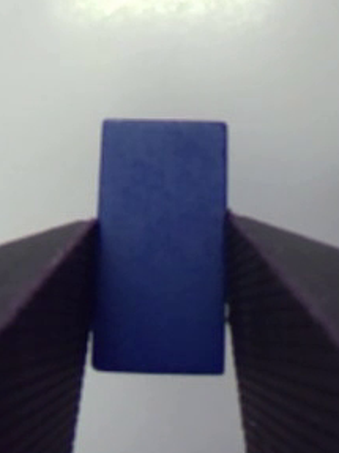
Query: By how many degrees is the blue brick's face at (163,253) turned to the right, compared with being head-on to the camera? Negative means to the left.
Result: 0
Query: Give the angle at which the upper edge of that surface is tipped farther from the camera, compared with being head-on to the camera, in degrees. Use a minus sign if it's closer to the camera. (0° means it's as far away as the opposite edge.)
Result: 7
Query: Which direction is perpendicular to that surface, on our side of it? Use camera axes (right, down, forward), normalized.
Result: [0.01, -0.17, -0.99]
